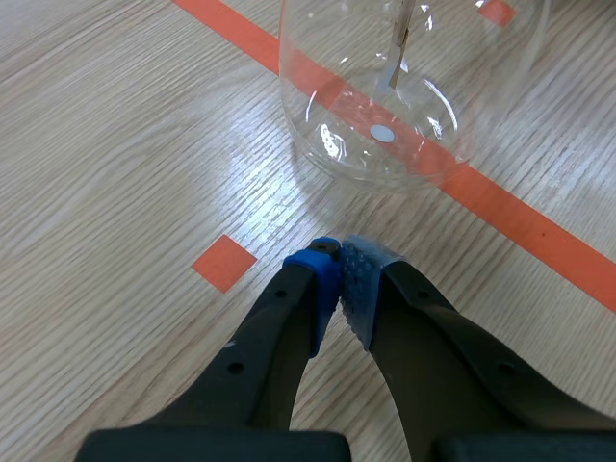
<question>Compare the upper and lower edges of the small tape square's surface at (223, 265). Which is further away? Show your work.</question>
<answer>Normal (right, down, forward): [-0.03, -0.42, -0.91]
Result: upper</answer>
